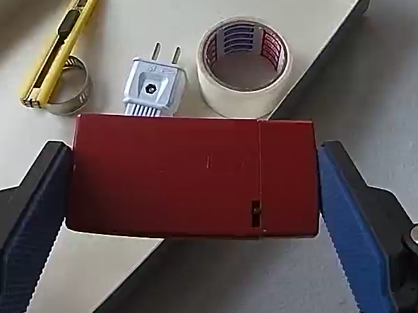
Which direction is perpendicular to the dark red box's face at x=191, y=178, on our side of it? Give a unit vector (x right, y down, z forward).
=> [0.01, -0.24, -0.97]
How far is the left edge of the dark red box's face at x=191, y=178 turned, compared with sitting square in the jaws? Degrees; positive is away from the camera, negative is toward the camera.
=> 1
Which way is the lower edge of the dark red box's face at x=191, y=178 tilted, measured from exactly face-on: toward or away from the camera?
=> Toward the camera
